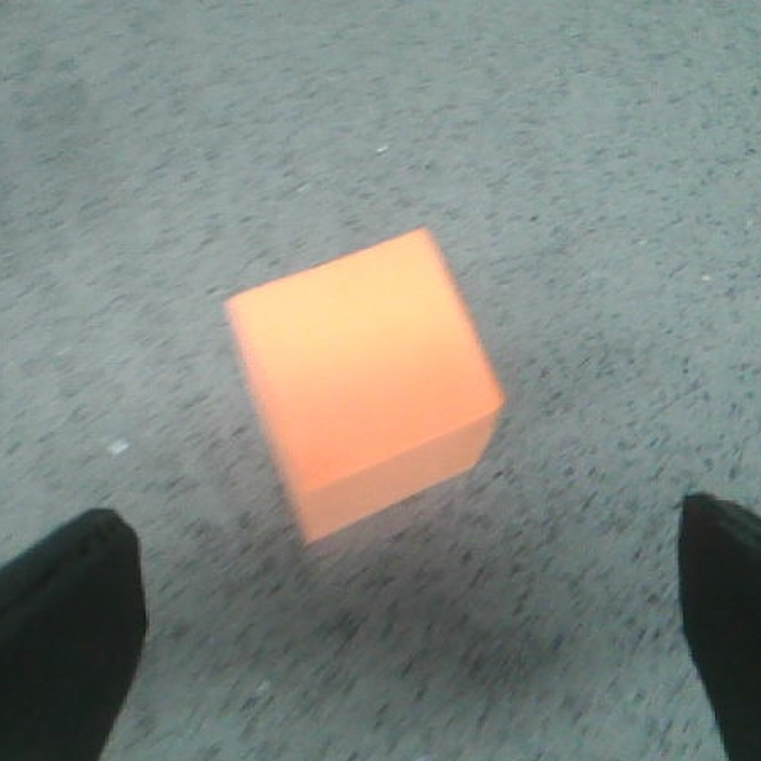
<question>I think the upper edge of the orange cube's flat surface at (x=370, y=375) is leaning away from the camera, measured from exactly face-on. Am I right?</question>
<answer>yes</answer>
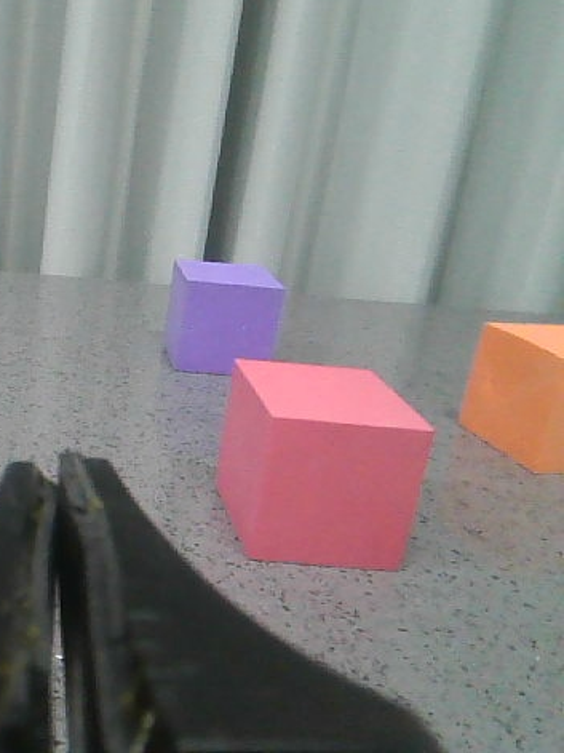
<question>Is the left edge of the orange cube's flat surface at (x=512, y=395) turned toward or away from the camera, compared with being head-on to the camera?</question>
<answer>away</answer>
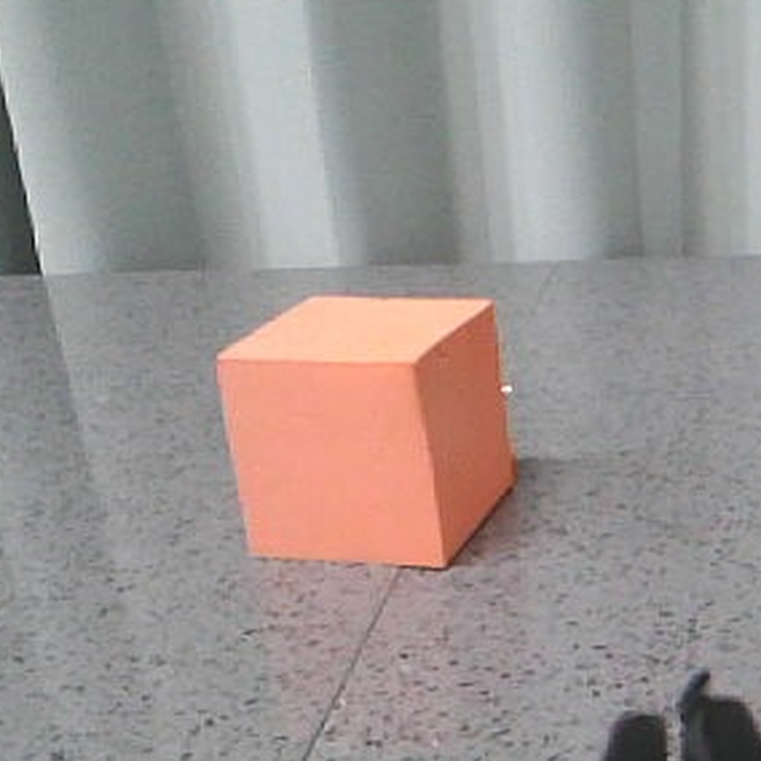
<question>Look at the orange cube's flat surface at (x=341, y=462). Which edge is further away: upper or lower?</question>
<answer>lower</answer>
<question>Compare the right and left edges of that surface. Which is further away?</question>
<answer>left</answer>
